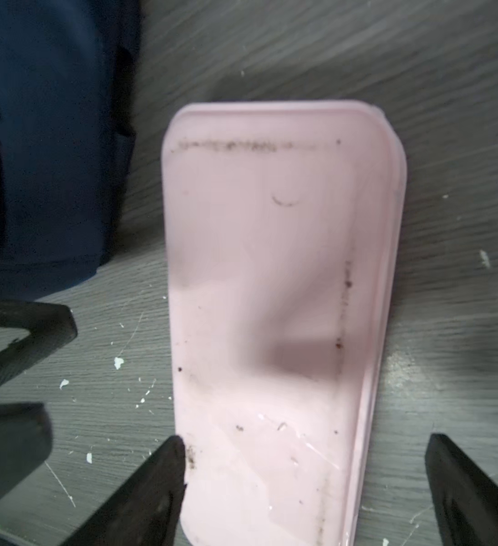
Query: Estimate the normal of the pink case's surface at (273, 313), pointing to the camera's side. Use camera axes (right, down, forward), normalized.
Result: [-0.52, 0.20, -0.83]
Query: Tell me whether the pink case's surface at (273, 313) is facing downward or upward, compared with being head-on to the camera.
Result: Down
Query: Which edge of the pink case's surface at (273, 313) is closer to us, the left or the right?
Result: Right
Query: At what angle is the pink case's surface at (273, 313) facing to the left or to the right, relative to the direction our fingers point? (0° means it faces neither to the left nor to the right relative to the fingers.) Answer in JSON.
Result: {"direction": "left", "degrees": 22}
